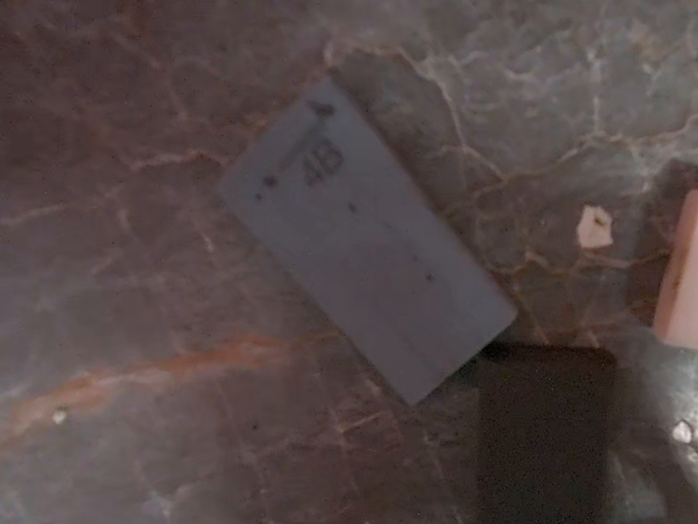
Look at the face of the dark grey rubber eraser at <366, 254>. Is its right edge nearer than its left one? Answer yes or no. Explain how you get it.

Normal (right, down, forward): [-0.29, 0.15, -0.95]
Result: Yes

